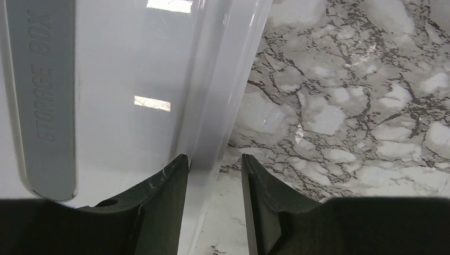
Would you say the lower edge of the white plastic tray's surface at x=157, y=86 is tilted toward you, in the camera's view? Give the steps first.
Normal (right, down, forward): (0.08, 0.42, -0.90)
Result: no

